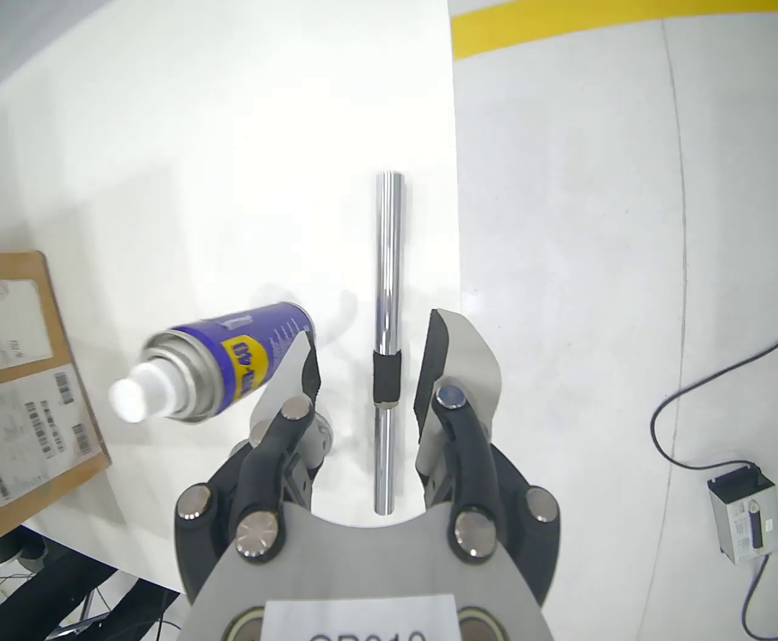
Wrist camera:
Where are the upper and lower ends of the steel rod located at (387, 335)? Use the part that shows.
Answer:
(391, 170) and (383, 515)
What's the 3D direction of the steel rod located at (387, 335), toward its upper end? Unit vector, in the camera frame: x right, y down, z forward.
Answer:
[0.02, -0.97, -0.22]
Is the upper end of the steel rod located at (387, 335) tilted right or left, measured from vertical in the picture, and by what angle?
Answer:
1 degree right.
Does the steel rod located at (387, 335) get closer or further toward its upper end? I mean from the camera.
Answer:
Closer.
